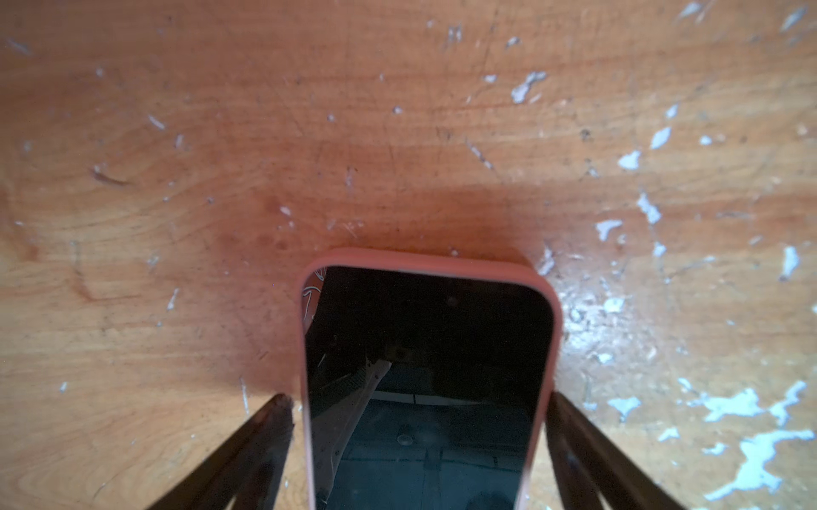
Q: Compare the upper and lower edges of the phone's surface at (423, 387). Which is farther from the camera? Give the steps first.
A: Normal (right, down, forward): x=-0.09, y=0.27, z=-0.96
Result: Lower.
